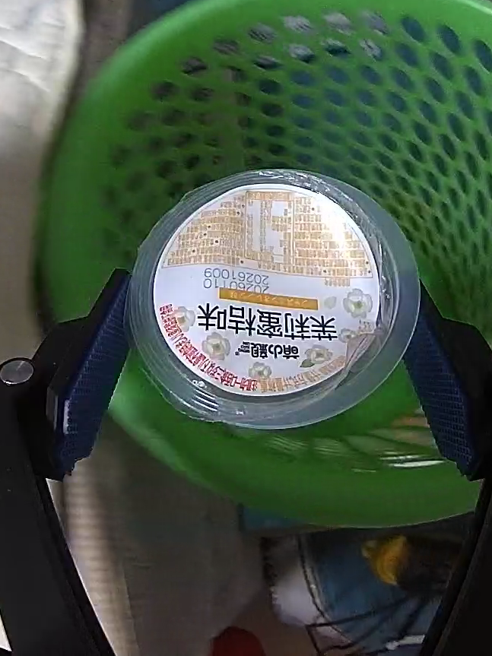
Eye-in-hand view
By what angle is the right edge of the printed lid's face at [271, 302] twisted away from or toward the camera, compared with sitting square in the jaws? 2° away
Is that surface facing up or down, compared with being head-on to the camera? Up
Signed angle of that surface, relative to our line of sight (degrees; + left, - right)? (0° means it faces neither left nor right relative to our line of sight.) -3
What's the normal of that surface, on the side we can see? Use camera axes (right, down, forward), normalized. (0.00, -0.22, -0.98)
